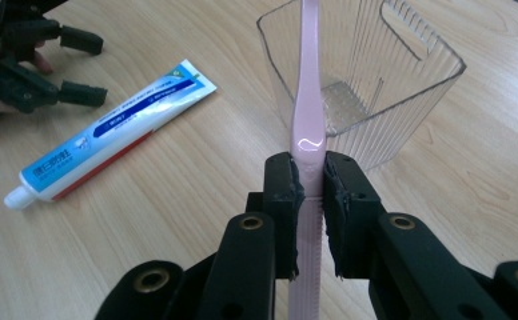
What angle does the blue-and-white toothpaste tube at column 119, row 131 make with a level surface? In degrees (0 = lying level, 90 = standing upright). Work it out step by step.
Ends: left column 8, row 206; right column 205, row 72
Axis, right to left (right, down, forward): x=-0.73, y=0.63, z=-0.26
Up: x=-0.16, y=-0.42, z=-0.90
Result: 5 deg
